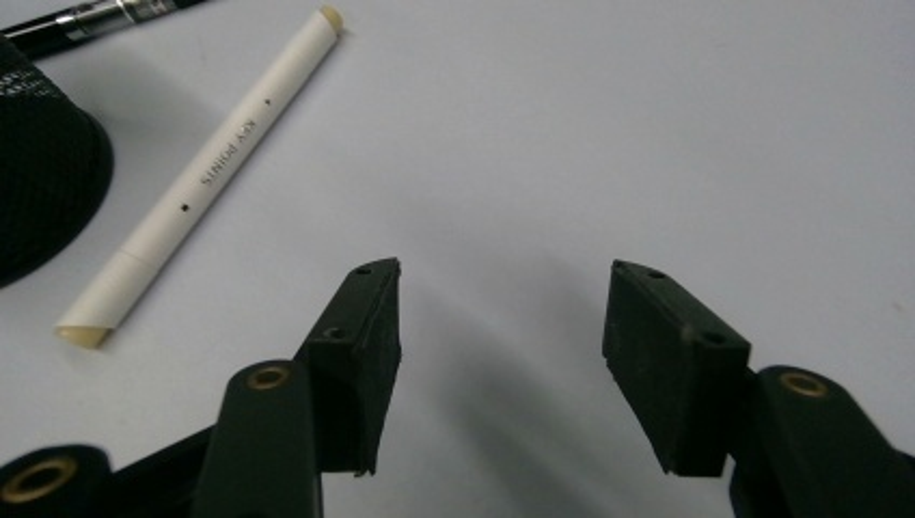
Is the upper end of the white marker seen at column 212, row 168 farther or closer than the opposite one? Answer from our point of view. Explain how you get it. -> Ends: upper column 336, row 12; lower column 75, row 343
Axis, lower to upper (right, down, forward): (0.41, -0.83, 0.37)
Result: Farther
